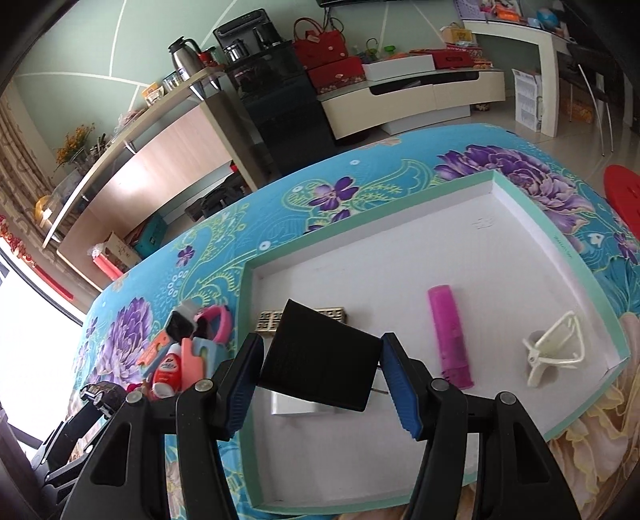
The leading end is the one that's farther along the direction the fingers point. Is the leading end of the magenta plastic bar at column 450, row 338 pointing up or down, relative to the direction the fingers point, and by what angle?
37 degrees up.
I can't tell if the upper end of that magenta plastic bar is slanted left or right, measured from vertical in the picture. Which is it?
Left.
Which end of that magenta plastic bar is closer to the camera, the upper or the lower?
The lower end.
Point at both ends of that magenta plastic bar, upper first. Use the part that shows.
column 436, row 285 and column 459, row 391
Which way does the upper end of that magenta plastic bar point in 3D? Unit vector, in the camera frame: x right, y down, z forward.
[0.03, -0.75, 0.66]
